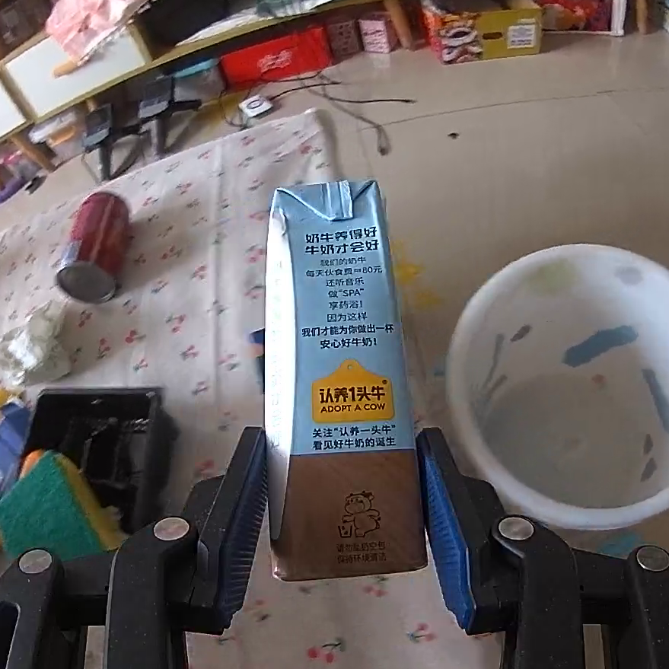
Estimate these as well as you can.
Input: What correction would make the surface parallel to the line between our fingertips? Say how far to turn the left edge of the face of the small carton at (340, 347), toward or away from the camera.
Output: turn it toward the camera by 6°
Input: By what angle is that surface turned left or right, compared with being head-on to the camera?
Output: left by 7°
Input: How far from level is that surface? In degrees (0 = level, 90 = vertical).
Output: 11°
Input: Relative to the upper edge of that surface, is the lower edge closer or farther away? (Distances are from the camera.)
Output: closer
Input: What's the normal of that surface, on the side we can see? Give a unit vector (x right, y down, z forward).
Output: [-0.13, -0.36, -0.92]
